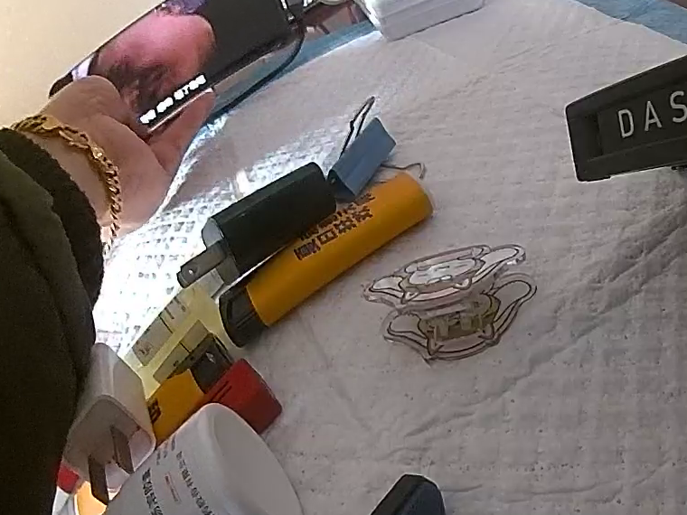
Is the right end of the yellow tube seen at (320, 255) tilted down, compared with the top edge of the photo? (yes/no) no
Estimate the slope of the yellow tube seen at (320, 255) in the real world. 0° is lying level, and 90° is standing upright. 2°
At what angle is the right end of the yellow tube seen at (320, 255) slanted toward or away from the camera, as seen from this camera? away from the camera by 4°
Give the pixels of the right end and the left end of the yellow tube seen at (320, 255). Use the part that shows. (422, 187) and (224, 330)
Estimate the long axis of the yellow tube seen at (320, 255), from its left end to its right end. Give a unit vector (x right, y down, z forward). x=0.83, y=-0.54, z=0.09
